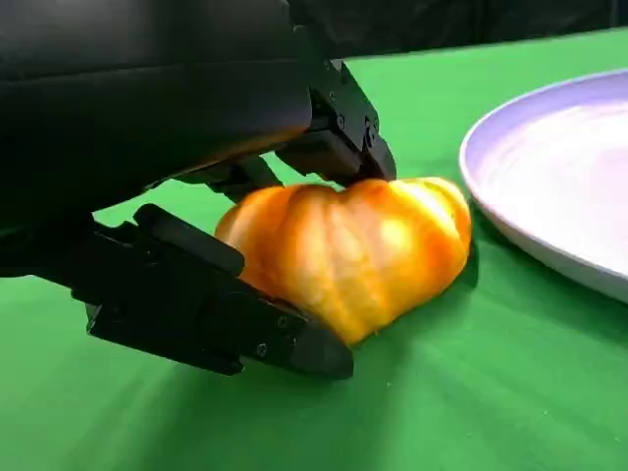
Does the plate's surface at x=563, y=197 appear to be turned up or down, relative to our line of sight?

up

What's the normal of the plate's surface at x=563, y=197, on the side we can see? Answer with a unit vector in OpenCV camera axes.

x=-0.21, y=-0.80, z=-0.56

